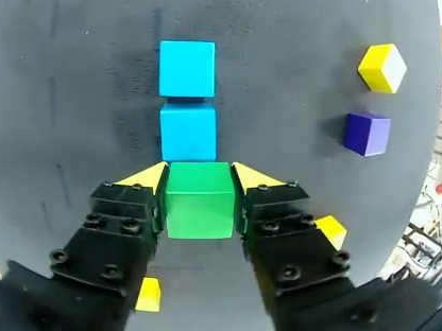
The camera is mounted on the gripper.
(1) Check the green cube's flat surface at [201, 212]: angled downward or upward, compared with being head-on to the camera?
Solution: down
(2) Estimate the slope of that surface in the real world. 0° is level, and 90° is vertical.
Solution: 6°
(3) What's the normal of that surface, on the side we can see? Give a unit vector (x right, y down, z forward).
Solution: x=0.09, y=0.34, z=-0.94
